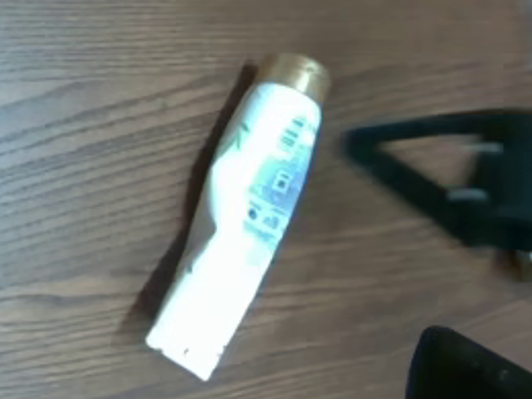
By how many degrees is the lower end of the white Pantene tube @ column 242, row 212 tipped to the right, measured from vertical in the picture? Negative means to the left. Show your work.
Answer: Ends: lower column 180, row 368; upper column 303, row 56
Result: -21
